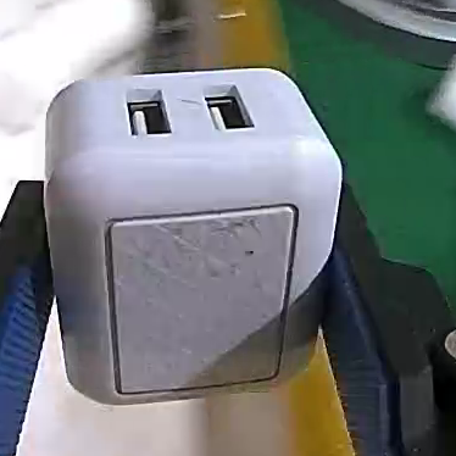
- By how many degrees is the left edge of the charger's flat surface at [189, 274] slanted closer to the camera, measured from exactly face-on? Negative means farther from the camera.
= 9
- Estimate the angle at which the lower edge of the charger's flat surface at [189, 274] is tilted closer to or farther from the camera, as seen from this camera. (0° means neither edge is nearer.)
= Farther from the camera by 39 degrees.
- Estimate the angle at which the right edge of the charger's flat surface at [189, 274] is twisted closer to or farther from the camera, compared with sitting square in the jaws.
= Farther from the camera by 6 degrees.
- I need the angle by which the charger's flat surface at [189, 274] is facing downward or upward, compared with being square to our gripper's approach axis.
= Downward by 3 degrees.
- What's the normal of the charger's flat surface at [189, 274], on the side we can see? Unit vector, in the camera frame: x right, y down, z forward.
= (0.17, 0.58, -0.80)
